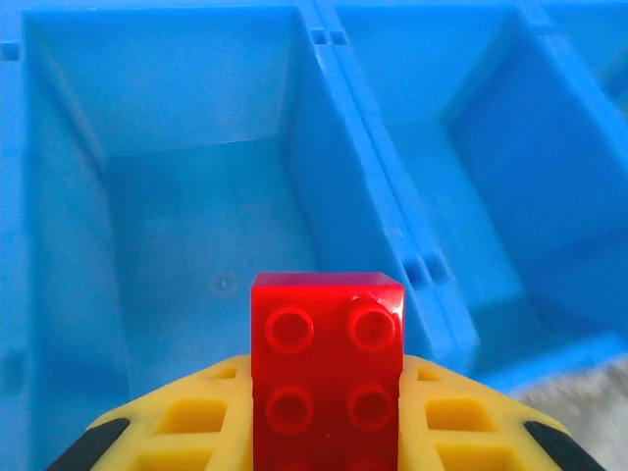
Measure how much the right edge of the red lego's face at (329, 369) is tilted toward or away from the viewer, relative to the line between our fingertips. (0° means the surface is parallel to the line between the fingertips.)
away by 5°
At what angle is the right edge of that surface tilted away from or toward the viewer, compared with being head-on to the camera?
away by 6°
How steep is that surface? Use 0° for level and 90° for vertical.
24°
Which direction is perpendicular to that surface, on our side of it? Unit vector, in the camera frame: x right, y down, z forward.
(0.06, -0.02, -1.00)
